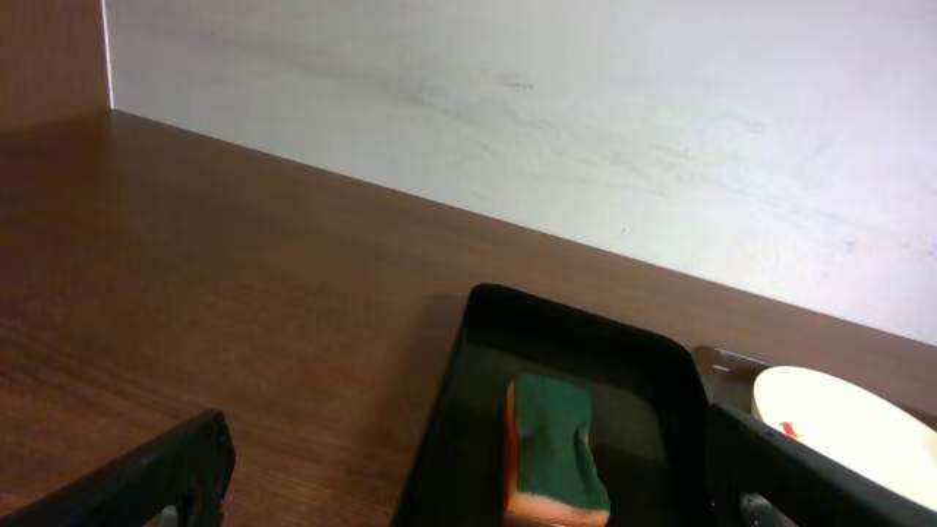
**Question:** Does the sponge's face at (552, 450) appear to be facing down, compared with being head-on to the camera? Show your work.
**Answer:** Normal (right, down, forward): x=0.19, y=-0.83, z=-0.52
Result: no

